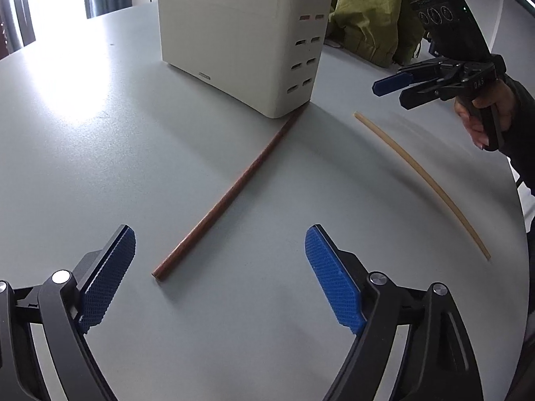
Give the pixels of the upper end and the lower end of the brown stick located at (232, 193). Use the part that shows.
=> (304, 104) and (156, 279)
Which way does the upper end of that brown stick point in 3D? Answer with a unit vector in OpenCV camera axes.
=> [0.46, -0.66, 0.59]
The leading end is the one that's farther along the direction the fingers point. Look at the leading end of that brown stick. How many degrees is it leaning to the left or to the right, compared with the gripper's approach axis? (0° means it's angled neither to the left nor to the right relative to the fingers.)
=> 39 degrees right.
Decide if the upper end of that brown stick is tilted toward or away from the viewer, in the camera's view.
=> Away.
